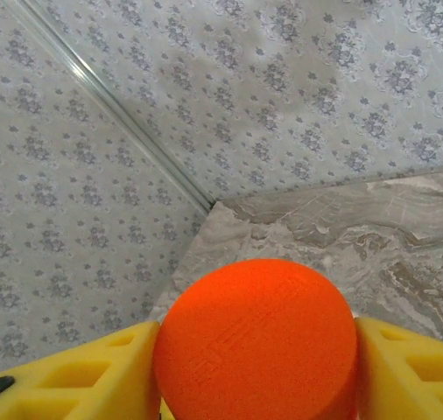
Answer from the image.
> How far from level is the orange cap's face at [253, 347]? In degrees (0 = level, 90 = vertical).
25 deg
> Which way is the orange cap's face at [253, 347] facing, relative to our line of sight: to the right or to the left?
Left
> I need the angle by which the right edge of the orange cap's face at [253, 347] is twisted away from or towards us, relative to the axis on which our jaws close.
7 deg towards
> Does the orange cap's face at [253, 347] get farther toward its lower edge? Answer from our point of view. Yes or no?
No
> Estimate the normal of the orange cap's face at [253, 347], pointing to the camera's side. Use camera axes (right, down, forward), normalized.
x=-0.20, y=-0.72, z=-0.67
